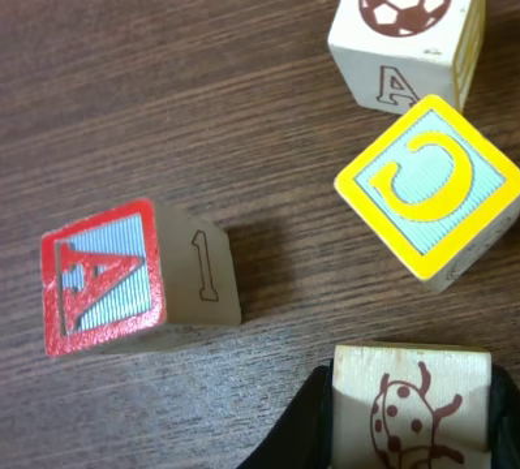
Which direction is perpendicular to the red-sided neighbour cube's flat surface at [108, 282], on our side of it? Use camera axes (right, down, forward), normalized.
(-0.46, -0.19, -0.87)
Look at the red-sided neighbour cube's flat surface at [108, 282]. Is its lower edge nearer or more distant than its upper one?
nearer
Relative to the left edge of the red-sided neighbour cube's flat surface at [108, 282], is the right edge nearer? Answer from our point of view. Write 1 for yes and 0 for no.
1
